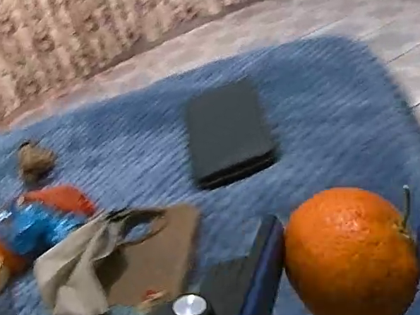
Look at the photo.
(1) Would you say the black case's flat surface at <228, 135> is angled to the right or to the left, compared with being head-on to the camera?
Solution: left
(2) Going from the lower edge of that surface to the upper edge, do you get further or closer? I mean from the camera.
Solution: further
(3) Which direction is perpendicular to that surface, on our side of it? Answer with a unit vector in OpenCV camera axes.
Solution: x=-0.38, y=-0.75, z=-0.55
